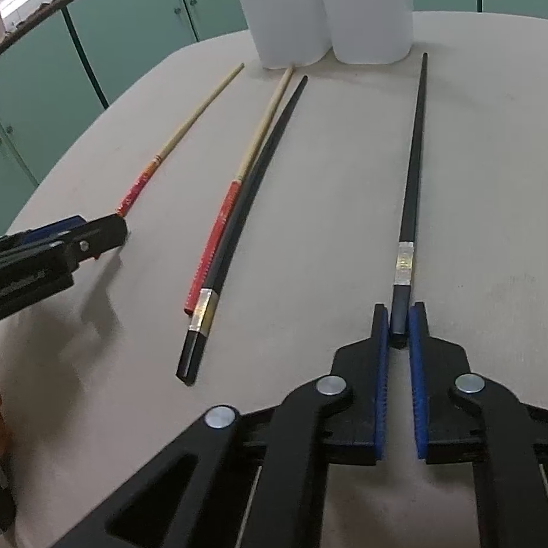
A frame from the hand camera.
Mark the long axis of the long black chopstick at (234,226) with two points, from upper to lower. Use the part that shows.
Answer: (306,75) and (184,383)
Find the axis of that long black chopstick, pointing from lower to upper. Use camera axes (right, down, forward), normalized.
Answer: (0.23, -0.82, 0.52)
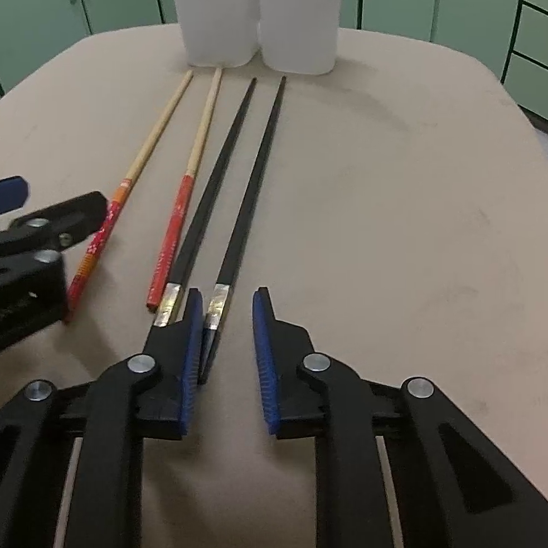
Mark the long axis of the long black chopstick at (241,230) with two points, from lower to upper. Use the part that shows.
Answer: (195,383) and (284,76)
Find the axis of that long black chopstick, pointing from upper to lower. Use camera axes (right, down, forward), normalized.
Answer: (-0.16, 0.83, -0.54)
